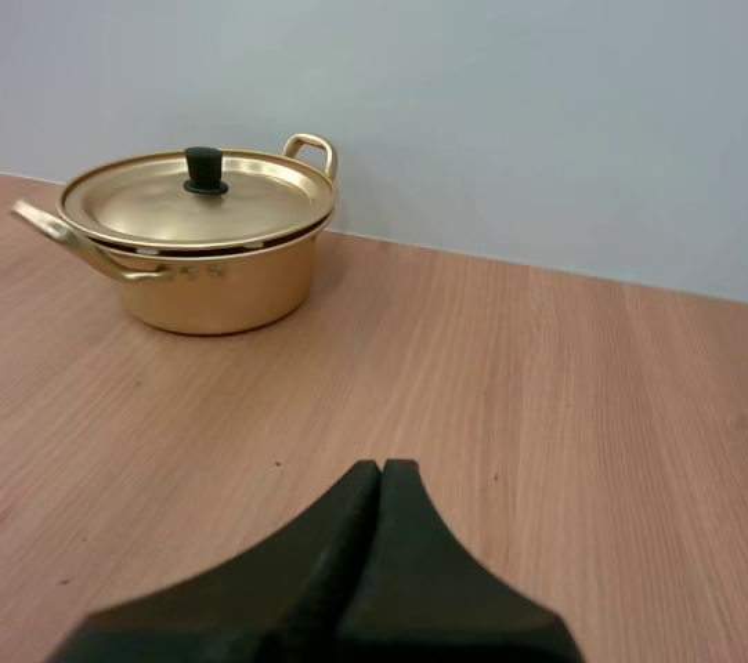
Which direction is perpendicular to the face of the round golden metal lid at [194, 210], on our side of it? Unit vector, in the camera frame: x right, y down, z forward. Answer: [0.03, -0.81, -0.58]
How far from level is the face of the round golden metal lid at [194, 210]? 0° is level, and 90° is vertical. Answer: 1°
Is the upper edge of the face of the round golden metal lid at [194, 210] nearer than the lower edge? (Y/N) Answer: N
